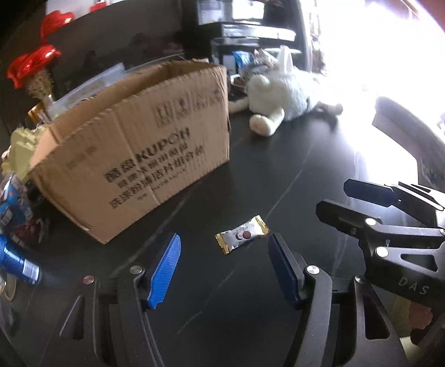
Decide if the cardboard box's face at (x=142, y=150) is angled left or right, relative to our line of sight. right
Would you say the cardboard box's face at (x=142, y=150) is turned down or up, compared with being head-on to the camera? down
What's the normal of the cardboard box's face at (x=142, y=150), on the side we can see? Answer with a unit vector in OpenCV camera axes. (0.64, 0.58, -0.50)
